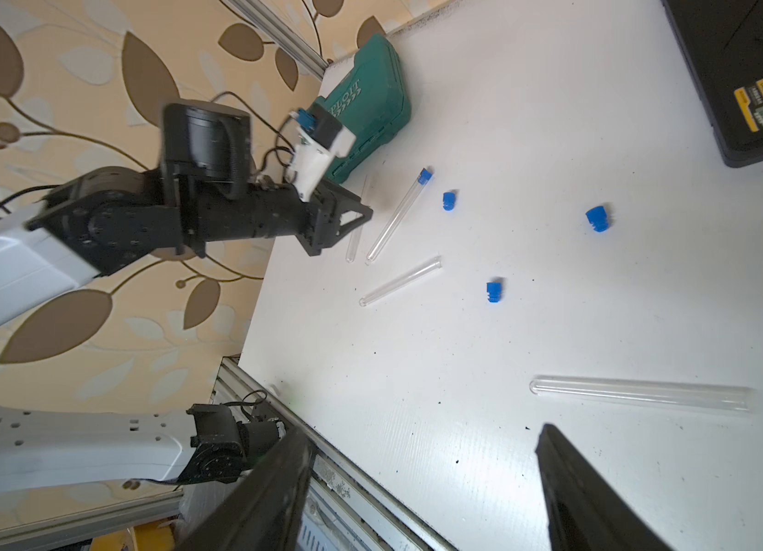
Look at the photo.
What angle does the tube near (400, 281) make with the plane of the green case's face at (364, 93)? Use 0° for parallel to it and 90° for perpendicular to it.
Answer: 0°
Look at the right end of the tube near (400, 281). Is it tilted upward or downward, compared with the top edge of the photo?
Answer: Up
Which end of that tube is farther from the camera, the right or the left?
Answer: Left
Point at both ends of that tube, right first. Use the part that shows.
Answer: (442, 260) and (359, 303)
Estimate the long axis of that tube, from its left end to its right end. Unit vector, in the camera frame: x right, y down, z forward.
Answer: [0.73, -0.38, -0.57]
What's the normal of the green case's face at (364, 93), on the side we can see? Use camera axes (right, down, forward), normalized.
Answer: [-0.68, -0.24, -0.69]
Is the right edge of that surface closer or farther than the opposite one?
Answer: Closer
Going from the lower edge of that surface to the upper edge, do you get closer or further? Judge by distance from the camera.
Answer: Further
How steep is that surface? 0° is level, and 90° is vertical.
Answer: 0°
